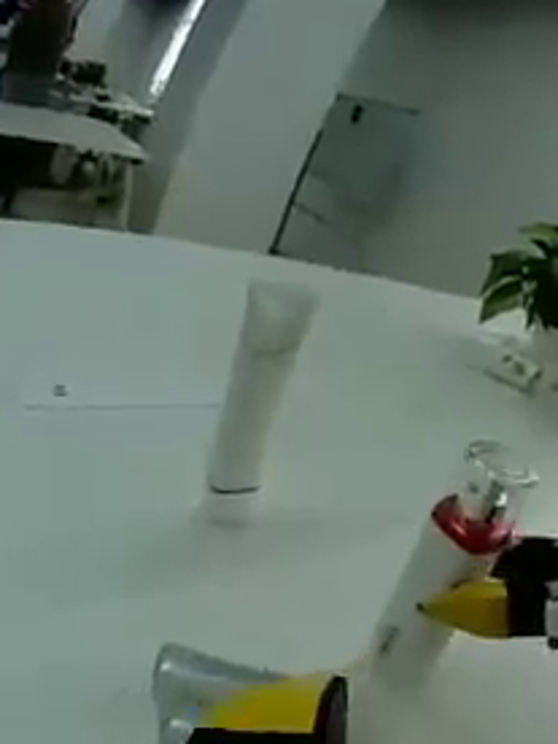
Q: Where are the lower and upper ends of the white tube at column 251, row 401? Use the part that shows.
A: column 222, row 522 and column 288, row 283
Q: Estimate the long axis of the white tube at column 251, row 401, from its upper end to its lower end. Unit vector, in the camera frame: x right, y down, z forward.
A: (-0.28, 0.89, 0.37)
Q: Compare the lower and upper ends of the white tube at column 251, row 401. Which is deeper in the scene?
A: Lower.
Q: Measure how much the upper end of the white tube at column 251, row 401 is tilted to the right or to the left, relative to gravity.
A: 0°.
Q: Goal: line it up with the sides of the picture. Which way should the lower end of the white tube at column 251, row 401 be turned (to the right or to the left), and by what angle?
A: Turn it right by 16°.
